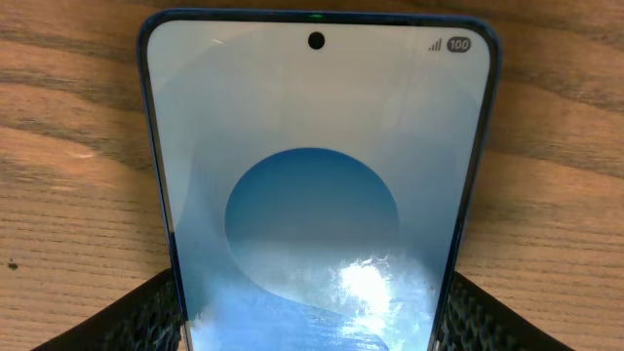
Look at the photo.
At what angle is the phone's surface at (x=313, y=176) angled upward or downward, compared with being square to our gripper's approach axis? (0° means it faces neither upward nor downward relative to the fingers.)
upward by 5 degrees
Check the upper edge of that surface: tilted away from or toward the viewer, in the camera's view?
toward the viewer
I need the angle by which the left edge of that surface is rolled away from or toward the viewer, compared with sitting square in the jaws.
away from the viewer by 1 degree
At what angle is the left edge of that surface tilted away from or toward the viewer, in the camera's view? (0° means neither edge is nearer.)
away from the viewer by 2 degrees
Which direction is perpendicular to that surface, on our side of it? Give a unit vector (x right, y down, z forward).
(-0.03, 0.37, -0.93)
